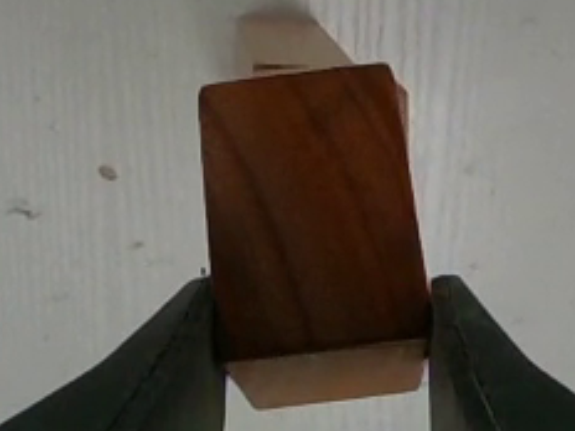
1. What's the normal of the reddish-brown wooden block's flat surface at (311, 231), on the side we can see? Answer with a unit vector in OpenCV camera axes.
(-0.04, -0.23, -0.97)
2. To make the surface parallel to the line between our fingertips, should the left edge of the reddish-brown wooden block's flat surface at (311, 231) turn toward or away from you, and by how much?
turn it 3 degrees away from me
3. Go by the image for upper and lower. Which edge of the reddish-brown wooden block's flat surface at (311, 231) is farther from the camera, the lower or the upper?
the upper edge
